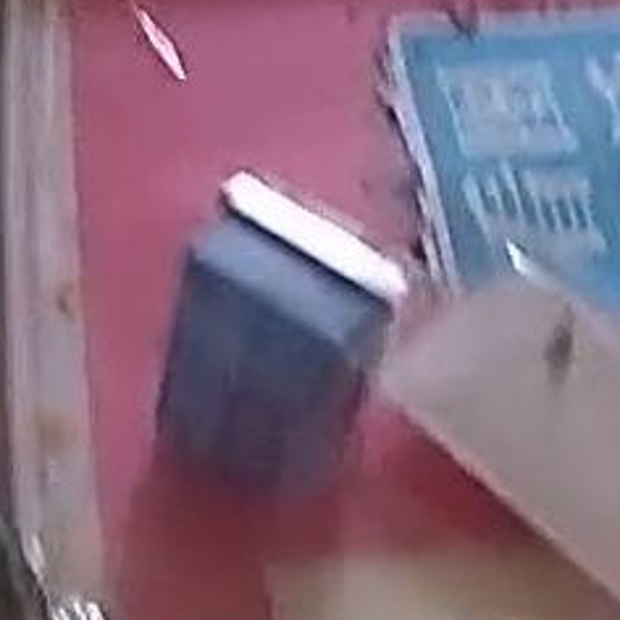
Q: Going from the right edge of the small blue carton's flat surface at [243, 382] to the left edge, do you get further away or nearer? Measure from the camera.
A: further away
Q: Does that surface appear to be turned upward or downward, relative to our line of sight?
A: down
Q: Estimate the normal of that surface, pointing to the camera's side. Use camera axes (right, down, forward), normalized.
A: x=-0.50, y=0.52, z=-0.69
